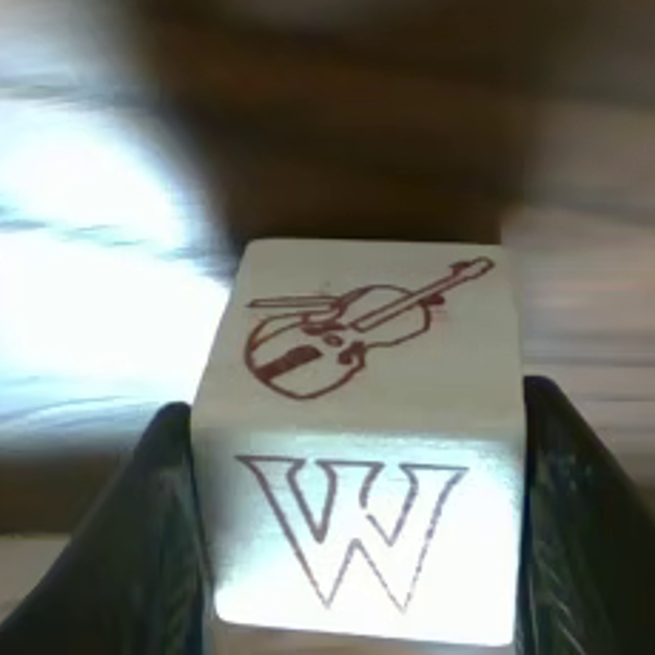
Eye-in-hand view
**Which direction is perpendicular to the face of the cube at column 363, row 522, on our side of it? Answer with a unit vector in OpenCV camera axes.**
x=-0.11, y=0.60, z=-0.79

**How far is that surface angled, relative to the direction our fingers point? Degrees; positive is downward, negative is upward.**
1

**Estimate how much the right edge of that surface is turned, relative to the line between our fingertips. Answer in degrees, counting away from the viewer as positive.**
-5

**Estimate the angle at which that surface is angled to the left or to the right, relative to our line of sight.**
7 degrees to the left

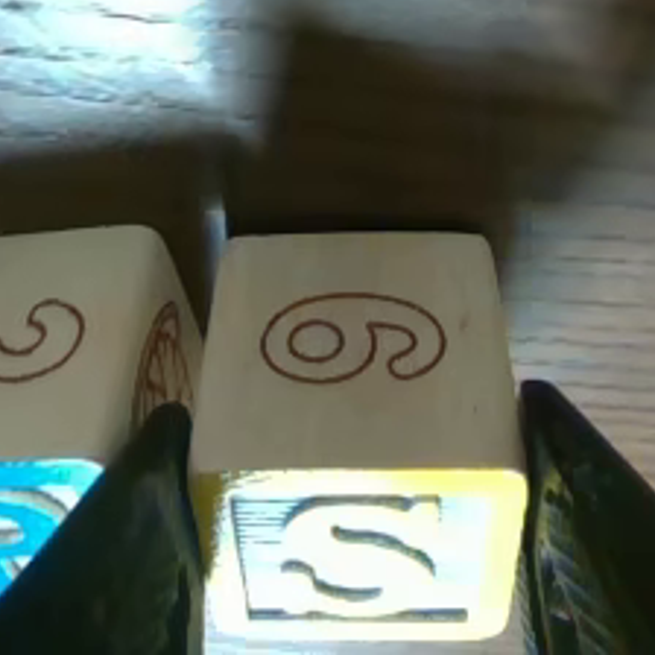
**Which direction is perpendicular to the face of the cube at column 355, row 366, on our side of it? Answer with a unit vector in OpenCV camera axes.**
x=-0.03, y=-0.66, z=-0.75

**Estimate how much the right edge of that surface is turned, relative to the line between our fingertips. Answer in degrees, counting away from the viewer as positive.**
-2

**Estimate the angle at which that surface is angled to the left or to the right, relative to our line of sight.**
1 degree to the left

